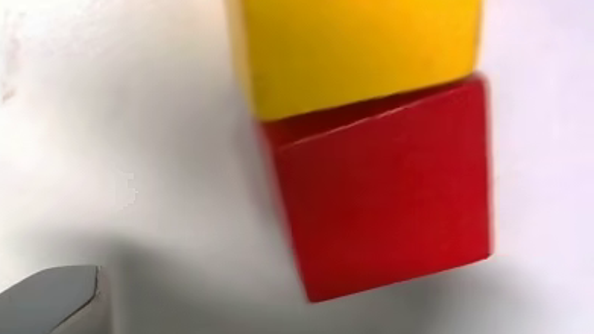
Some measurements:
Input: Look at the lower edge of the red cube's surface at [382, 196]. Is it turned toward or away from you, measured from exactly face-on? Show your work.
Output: Normal (right, down, forward): x=0.19, y=0.34, z=-0.92
Result: Away from me
